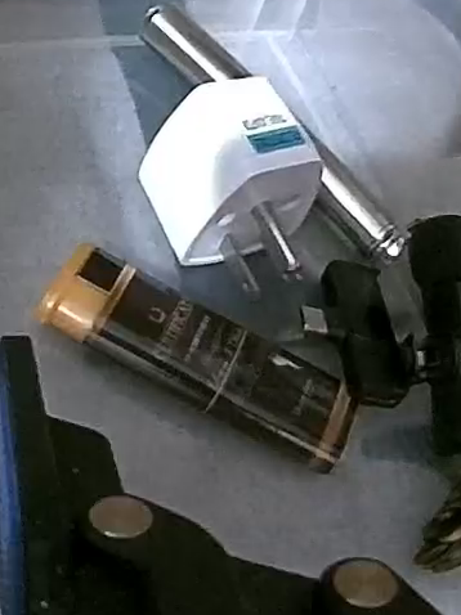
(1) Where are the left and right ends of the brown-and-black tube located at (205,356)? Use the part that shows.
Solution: (55,276) and (354,433)
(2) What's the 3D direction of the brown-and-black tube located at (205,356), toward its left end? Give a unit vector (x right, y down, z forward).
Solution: x=-0.88, y=-0.46, z=-0.12
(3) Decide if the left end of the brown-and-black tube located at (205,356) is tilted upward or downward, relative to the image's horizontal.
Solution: Up
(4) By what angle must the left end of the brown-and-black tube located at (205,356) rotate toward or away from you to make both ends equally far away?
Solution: Turn it 7° away from me
